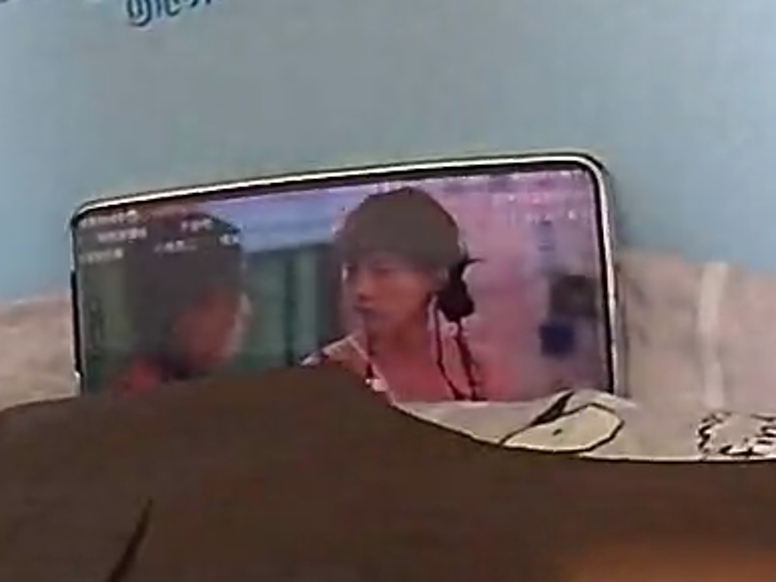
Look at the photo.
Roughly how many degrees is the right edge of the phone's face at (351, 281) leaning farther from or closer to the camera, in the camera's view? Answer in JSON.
{"direction": "closer", "degrees": 19}
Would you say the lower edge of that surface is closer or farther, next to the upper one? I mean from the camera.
closer
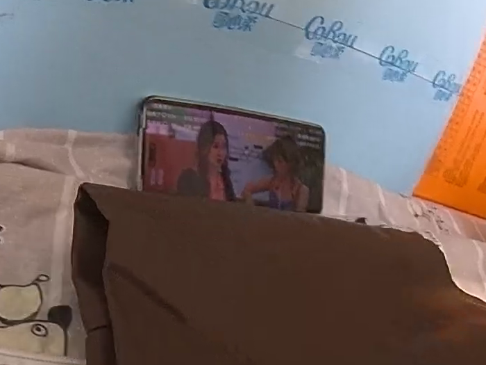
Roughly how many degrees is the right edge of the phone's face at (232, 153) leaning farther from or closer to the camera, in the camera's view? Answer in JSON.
{"direction": "farther", "degrees": 37}
